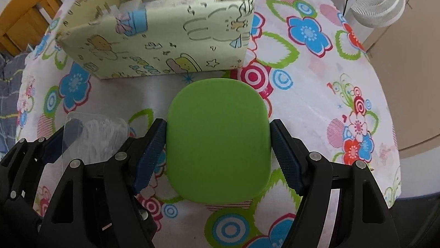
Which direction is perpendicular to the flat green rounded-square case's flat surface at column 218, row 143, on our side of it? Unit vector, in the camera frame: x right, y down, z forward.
[-0.02, -0.17, -0.99]
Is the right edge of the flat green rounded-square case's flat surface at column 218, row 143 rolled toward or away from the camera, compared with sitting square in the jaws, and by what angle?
2 degrees toward
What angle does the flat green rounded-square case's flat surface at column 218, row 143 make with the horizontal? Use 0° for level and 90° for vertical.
3 degrees
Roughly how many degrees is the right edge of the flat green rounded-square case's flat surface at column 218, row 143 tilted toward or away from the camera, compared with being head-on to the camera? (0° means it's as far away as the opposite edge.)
2 degrees toward
